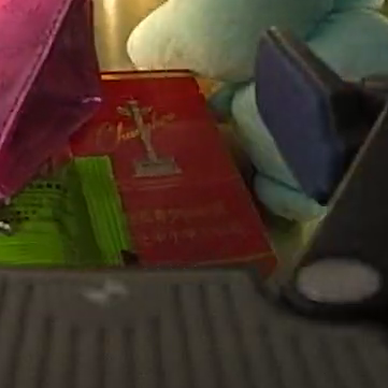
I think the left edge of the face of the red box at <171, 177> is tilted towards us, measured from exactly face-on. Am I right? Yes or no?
yes
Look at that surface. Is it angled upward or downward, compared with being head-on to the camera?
up
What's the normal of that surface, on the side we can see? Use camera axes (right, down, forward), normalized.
x=0.30, y=-0.58, z=-0.76
